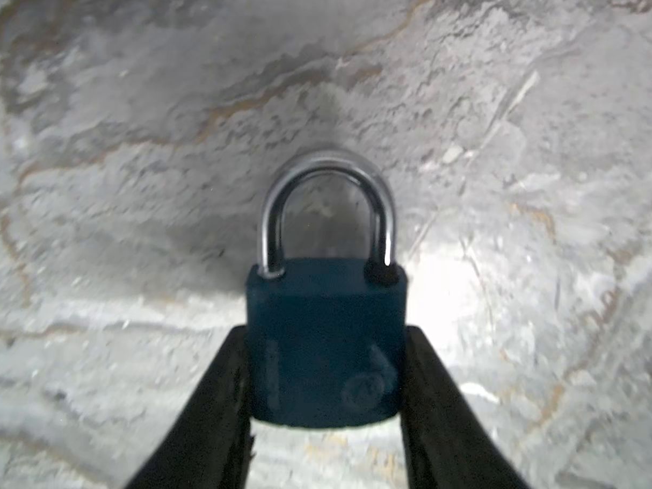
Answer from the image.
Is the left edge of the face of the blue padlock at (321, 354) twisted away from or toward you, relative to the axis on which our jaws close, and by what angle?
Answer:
0°.
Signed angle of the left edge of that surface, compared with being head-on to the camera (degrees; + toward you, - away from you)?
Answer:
0
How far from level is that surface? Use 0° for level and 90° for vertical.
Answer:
7°.
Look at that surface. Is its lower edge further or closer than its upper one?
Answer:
Further.
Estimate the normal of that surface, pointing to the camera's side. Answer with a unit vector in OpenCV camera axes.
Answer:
x=0.01, y=0.35, z=-0.94
